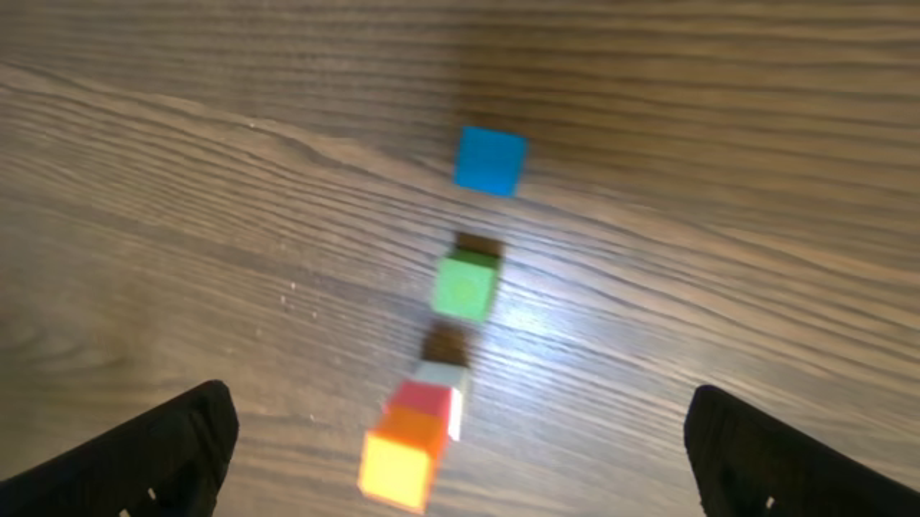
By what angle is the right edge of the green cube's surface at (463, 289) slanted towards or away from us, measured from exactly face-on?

13° towards us

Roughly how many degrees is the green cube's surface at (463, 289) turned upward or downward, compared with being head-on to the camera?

14° downward

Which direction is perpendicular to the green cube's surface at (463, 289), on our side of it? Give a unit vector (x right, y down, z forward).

(-0.22, 0.17, -0.96)

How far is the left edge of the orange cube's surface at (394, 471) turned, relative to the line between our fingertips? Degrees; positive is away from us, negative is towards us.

12

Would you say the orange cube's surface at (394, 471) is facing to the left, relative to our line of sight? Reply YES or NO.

YES

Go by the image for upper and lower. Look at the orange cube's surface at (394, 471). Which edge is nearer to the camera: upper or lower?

the upper edge

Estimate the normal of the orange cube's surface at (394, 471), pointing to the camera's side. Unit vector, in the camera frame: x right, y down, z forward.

(-0.22, 0.18, -0.96)

